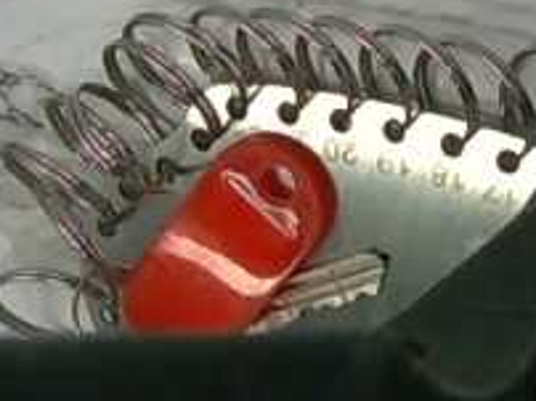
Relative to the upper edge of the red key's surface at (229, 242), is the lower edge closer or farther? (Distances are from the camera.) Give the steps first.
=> Normal (right, down, forward): (-0.42, 0.24, -0.87)
Result: Farther.
